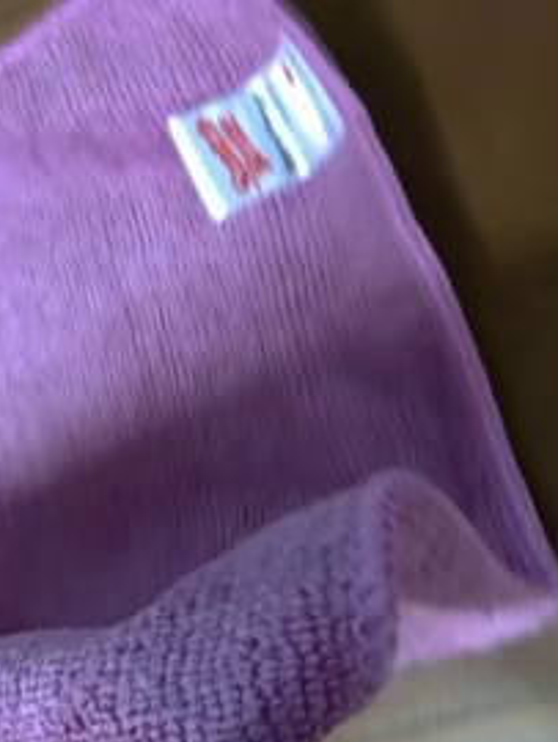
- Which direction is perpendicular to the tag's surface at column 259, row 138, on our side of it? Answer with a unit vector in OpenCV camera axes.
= [-0.49, 0.09, -0.87]
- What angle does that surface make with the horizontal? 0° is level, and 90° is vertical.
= 10°.
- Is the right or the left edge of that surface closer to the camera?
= The right edge.
